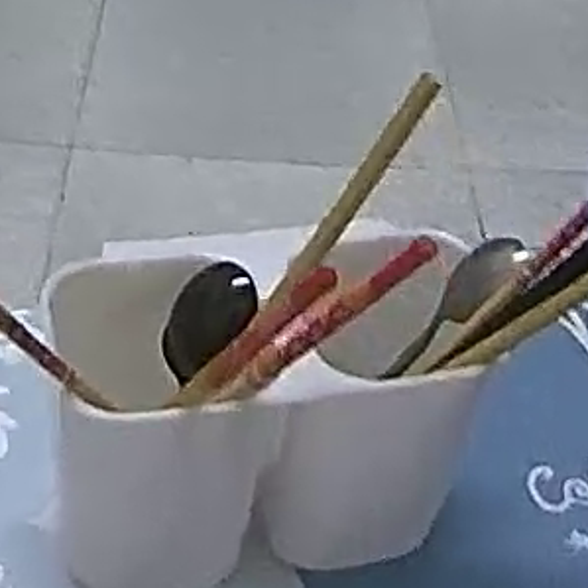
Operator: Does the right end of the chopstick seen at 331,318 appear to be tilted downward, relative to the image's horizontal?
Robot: no
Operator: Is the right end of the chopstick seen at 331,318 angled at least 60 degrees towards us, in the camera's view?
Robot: no
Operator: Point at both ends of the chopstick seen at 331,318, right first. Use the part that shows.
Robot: 433,238 and 226,396
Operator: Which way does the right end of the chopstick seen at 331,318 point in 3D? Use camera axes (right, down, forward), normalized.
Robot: [0.54, -0.45, -0.71]
